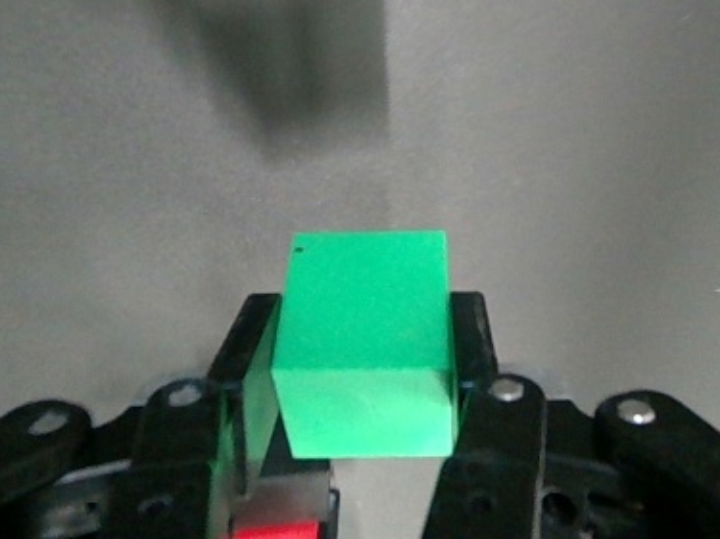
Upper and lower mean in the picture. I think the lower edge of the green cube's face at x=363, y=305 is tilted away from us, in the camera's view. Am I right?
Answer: no
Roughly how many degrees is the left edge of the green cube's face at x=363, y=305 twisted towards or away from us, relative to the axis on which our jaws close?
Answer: towards us by 1°
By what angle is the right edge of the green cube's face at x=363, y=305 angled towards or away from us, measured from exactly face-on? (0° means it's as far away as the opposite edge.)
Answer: towards us by 3°
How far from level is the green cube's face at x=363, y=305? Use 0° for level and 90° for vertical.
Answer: 89°
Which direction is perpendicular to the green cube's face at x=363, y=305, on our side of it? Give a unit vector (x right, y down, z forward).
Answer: [-0.04, -0.66, -0.75]
